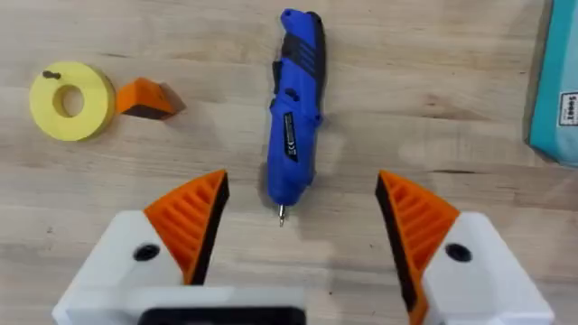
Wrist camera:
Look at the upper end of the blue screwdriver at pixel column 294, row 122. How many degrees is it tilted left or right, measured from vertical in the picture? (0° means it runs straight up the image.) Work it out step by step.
Ends: upper column 307, row 10; lower column 283, row 226
Result: right by 6 degrees
